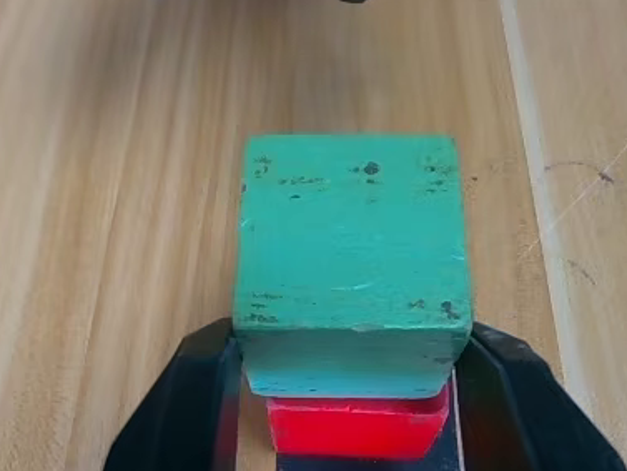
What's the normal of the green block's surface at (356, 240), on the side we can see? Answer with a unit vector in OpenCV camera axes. x=-0.03, y=-0.50, z=-0.86
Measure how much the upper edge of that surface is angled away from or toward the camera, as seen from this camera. 30° away from the camera
